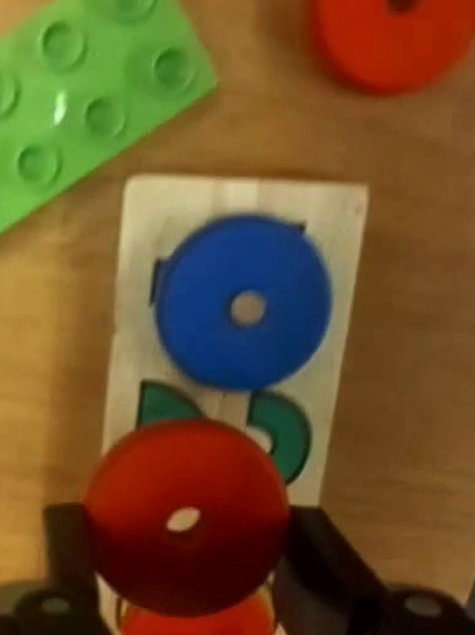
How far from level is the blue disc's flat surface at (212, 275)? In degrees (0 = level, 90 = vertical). 1 deg.
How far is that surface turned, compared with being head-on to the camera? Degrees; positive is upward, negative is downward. -9
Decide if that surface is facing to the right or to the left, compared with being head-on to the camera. To the right.
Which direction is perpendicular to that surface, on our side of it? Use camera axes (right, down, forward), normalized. [0.19, 0.20, -0.96]
